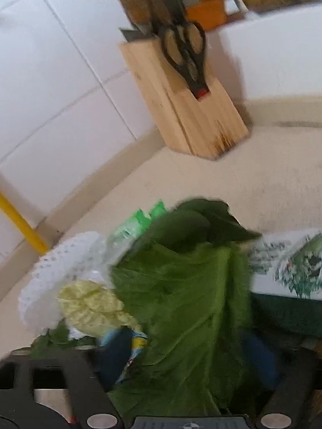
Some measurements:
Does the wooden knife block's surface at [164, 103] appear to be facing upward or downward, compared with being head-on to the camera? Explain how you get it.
Normal (right, down, forward): x=-0.77, y=0.62, z=-0.17
Result: down
